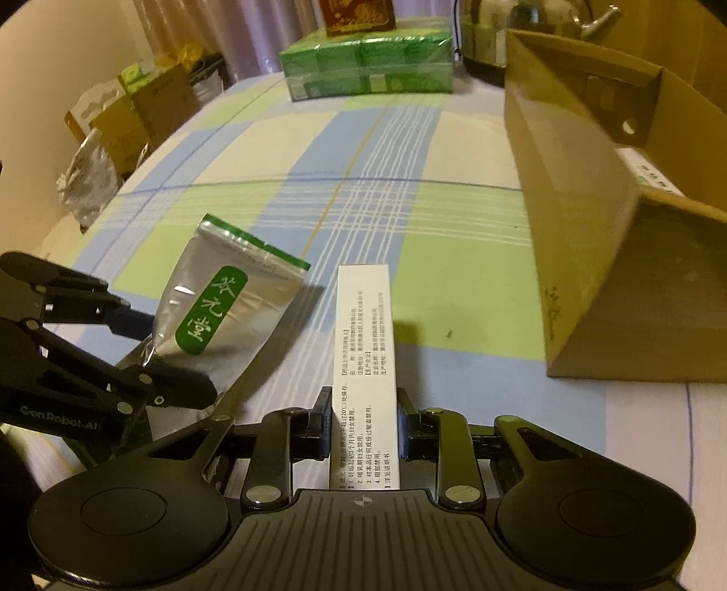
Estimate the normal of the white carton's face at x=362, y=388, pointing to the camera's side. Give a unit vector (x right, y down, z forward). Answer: (-0.06, -0.61, -0.79)
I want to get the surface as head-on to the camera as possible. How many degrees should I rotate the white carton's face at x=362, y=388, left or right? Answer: turn it right by 4°
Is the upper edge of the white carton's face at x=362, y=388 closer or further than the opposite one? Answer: further
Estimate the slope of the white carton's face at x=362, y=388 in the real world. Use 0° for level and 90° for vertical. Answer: 5°
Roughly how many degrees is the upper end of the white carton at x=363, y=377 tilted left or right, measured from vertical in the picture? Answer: left by 1°
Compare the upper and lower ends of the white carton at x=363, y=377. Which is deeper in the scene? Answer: upper
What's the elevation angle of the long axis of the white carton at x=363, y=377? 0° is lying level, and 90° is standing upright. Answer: 1°
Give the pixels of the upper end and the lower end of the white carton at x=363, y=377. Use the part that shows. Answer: x=362, y=264 and x=364, y=489
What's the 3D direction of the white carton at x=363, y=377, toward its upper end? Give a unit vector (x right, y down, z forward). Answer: (-0.01, -0.79, 0.61)
